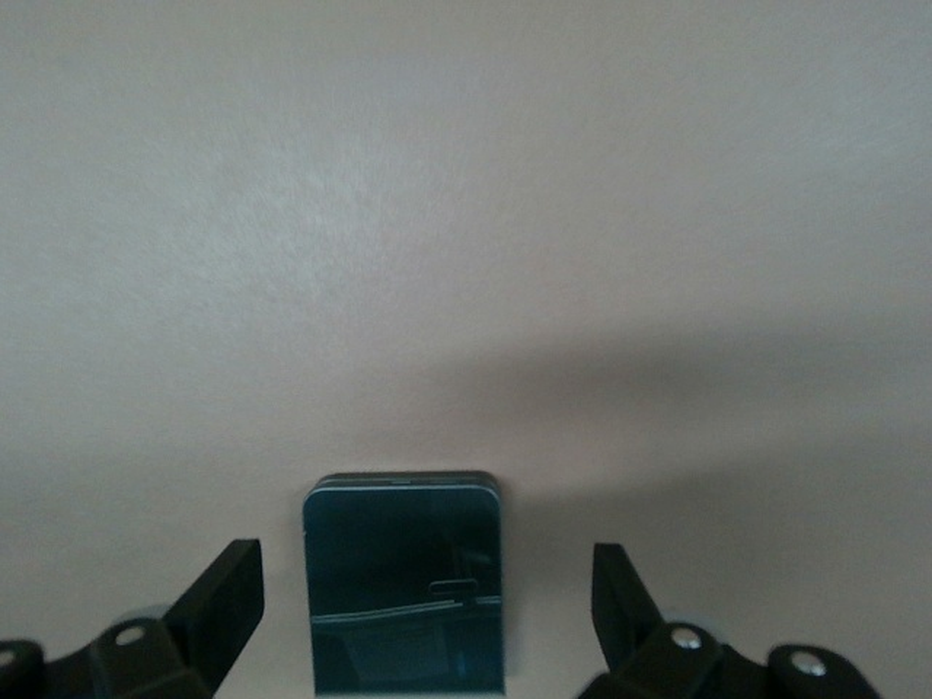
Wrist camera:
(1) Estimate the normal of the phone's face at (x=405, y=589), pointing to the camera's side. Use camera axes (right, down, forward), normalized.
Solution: x=-0.03, y=0.08, z=-1.00
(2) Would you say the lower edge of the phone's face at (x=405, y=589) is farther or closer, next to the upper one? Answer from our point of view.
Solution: farther
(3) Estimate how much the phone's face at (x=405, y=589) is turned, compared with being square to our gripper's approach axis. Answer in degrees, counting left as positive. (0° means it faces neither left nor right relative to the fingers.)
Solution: 2
